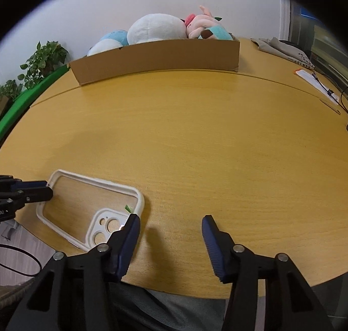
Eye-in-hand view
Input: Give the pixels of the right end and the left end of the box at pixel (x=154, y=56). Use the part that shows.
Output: (x=239, y=58) and (x=72, y=77)
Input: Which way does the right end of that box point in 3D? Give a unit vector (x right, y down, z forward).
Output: [0.99, 0.05, -0.14]
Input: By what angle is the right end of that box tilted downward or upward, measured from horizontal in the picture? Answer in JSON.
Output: {"direction": "up", "degrees": 6}
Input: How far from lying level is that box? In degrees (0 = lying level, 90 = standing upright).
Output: 1°
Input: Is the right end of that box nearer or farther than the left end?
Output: nearer
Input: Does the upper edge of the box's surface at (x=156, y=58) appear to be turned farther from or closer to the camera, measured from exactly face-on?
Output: closer
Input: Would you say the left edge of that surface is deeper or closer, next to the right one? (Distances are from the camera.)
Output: deeper
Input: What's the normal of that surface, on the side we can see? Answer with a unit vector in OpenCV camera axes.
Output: [-0.11, 0.86, -0.49]
